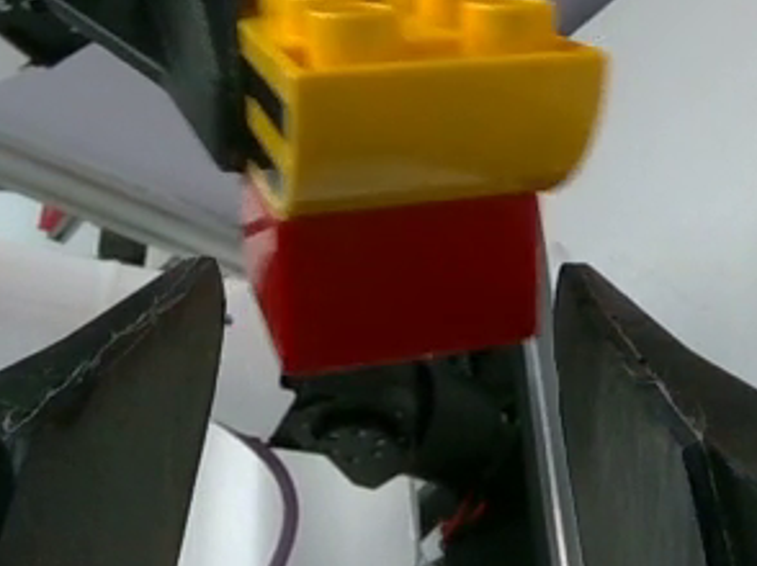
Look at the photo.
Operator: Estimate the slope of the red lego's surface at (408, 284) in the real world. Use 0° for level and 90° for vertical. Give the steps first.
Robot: Normal (right, down, forward): [0.21, 0.42, -0.88]
Up: [-0.80, -0.34, -0.50]
Result: 82°
